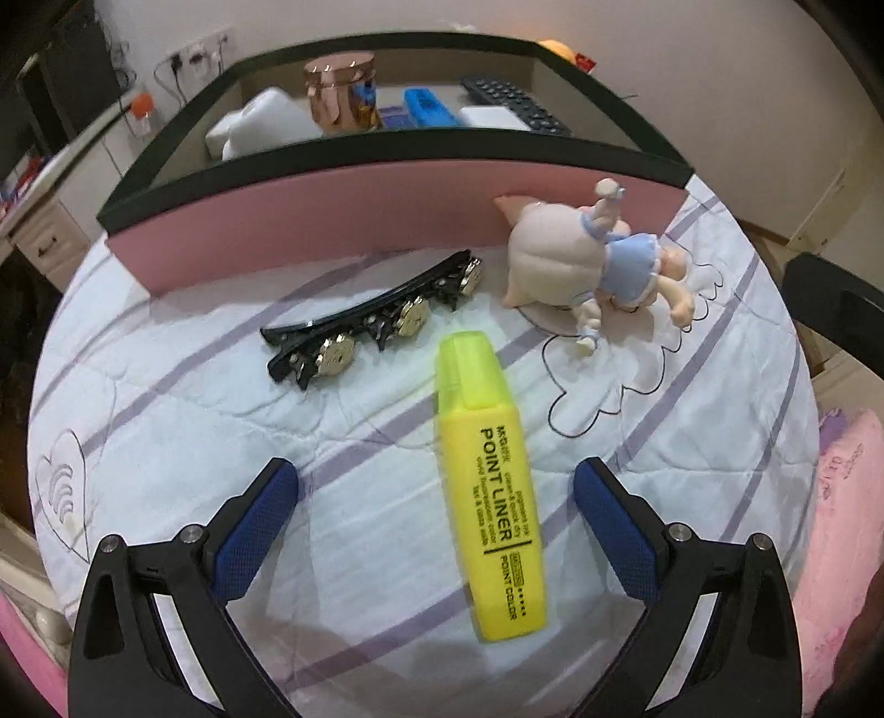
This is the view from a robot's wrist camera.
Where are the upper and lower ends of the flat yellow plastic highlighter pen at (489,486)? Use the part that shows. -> (459,331) and (514,639)
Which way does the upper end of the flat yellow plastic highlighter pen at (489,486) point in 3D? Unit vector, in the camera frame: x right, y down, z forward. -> (-0.16, -0.90, 0.41)
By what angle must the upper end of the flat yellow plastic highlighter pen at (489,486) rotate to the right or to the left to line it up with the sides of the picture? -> Turn it right by 10°
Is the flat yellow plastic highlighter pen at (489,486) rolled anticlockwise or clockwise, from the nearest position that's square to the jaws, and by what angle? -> Anticlockwise by 11°
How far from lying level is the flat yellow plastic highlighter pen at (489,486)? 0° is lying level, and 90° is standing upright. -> 0°
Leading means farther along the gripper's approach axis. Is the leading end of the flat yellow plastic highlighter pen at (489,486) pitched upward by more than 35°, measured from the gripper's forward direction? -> Yes
